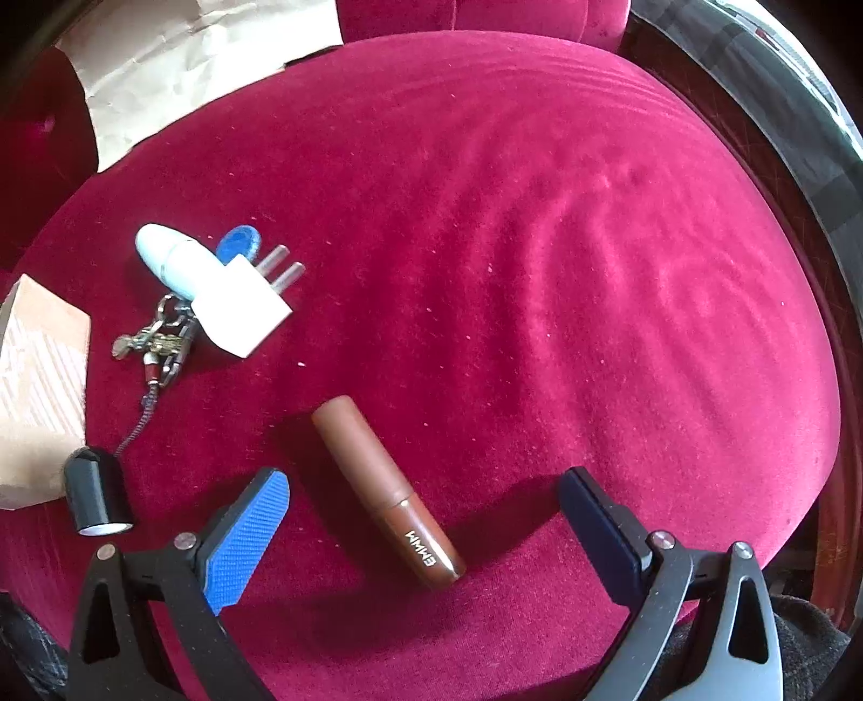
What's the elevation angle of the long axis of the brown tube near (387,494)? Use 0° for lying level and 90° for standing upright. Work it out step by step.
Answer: Ends: upper (330,399); lower (451,584)
Axis, lower to upper (right, down, forward): x=-0.55, y=-0.79, z=0.28
Up: x=0.02, y=-0.29, z=-0.96
Result: 3 deg
